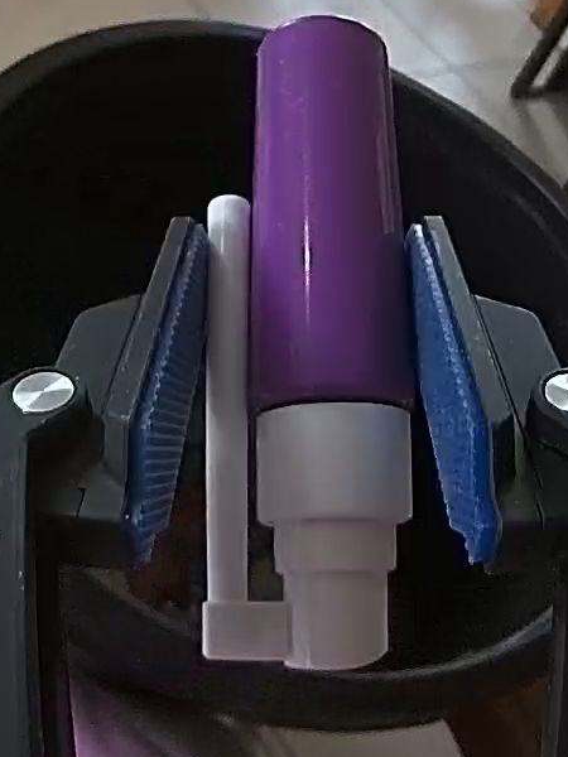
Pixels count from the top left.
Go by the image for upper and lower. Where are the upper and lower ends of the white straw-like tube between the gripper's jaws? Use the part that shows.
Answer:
x=227, y=194 and x=236, y=659
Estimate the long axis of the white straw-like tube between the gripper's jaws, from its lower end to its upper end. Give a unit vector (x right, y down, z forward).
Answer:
(-0.03, -0.98, 0.19)
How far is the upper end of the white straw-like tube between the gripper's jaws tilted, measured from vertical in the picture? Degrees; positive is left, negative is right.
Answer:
1
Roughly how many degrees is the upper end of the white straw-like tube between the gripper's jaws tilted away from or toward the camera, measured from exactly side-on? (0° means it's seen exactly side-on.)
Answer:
8° away from the camera
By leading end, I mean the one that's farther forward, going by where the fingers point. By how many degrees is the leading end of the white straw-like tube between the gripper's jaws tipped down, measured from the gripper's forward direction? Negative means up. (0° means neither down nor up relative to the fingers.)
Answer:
-41
